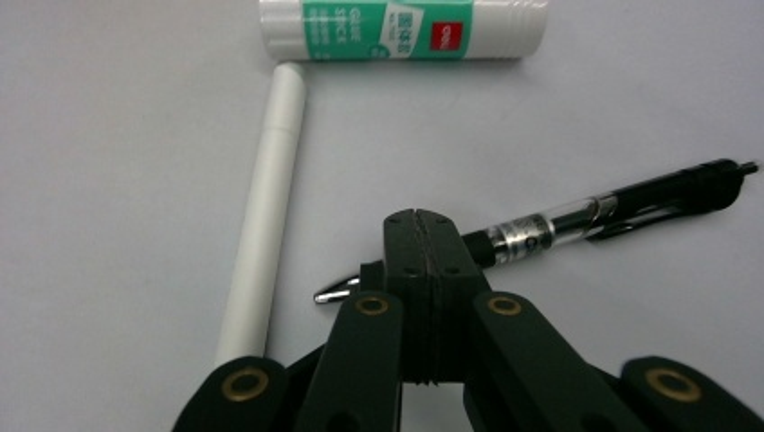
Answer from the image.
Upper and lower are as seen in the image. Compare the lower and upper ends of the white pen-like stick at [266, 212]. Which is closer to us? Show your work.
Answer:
Ends: upper [292, 63]; lower [240, 365]
Axis, lower to upper (right, down, forward): x=0.08, y=-0.95, z=0.30
Result: The lower end.
